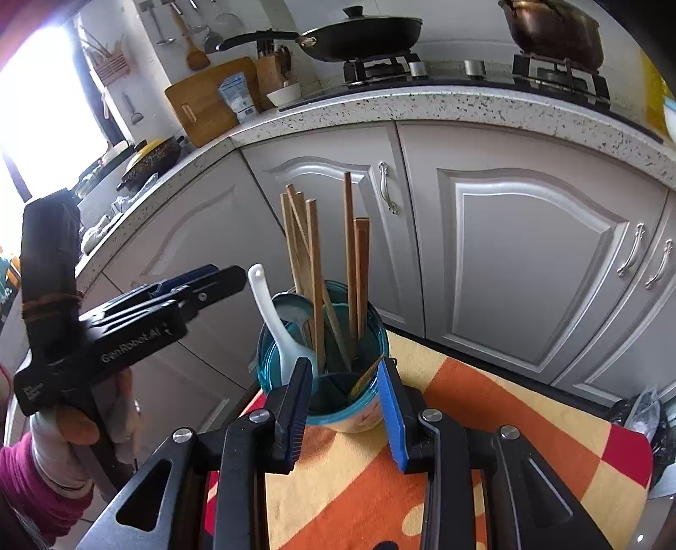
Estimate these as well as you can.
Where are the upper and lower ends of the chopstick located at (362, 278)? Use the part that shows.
(362, 218) and (361, 339)
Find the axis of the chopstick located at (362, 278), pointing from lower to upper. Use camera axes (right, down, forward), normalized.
(-0.04, -0.85, -0.52)
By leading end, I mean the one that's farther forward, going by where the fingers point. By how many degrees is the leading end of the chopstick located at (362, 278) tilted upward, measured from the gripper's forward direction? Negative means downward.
-68
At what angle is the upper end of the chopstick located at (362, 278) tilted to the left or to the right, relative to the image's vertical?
1° right
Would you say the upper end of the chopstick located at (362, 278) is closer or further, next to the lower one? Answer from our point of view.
closer
